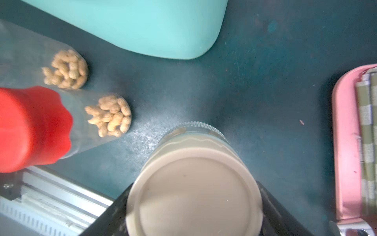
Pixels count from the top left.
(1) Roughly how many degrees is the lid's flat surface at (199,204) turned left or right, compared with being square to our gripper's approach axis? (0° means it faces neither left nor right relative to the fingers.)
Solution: Right by 1°
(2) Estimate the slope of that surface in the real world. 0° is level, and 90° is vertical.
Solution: 9°
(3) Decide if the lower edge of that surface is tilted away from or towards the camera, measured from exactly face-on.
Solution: Away
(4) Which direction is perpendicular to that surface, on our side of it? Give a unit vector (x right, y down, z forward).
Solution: (-0.03, 0.11, -0.99)
